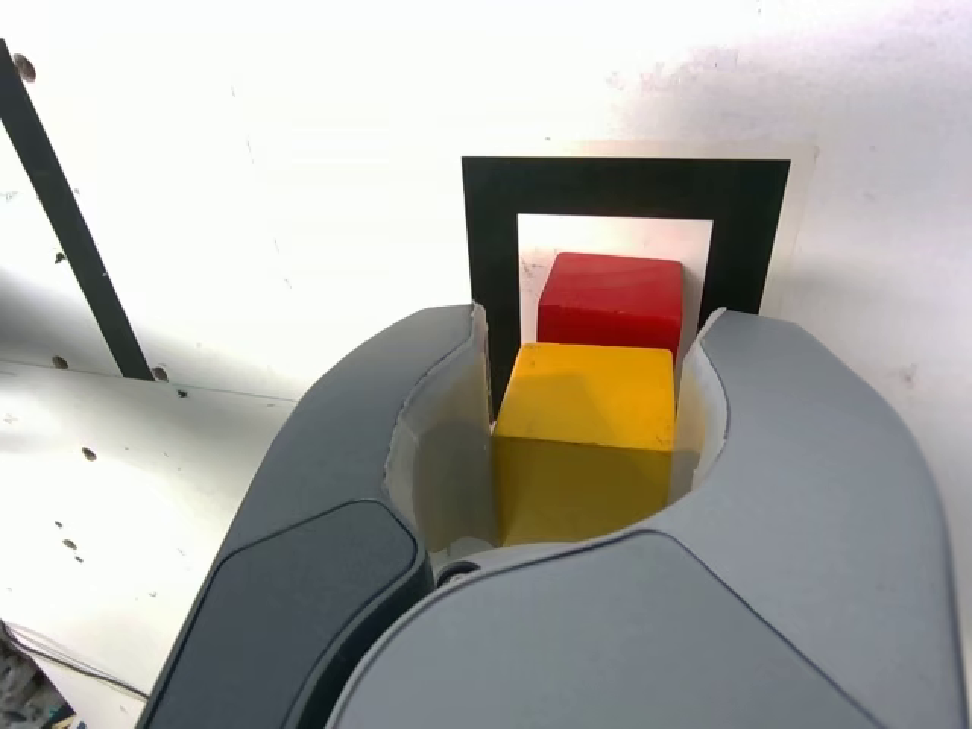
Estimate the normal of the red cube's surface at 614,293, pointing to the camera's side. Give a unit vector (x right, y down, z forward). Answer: x=-0.03, y=-0.84, z=-0.55
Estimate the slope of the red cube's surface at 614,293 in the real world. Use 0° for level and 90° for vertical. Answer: 90°
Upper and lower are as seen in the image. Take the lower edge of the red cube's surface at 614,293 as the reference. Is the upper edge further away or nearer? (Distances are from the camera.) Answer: further away
